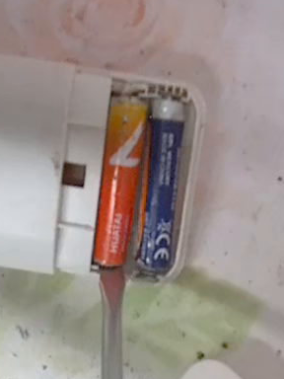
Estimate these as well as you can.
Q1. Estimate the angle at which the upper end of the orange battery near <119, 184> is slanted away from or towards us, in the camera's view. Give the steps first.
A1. Ends: upper <131, 93>; lower <109, 272>
Axis, lower to upper (right, down, forward): (0.13, -0.99, 0.03)
Result: away by 2 degrees

